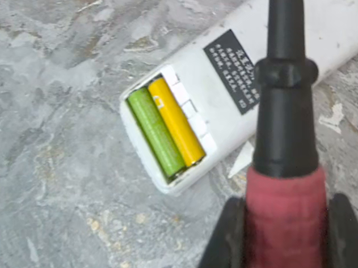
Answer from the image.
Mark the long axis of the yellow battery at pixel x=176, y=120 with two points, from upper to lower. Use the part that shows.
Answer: x=155, y=79 and x=197, y=163
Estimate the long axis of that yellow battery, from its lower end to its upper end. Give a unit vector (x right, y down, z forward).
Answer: x=-0.49, y=-0.86, z=0.16
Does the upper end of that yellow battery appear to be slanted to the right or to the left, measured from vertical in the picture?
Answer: Left
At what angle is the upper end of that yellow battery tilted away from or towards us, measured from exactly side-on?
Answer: 11 deg away
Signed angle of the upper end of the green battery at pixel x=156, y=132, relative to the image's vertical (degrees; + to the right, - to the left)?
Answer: -26
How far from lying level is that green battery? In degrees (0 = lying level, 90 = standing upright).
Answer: 0 deg
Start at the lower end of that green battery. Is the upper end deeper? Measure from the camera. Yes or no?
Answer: Yes
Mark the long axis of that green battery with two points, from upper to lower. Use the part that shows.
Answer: x=135, y=90 and x=177, y=174
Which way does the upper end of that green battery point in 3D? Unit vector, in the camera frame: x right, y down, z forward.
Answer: x=-0.50, y=-0.85, z=0.16
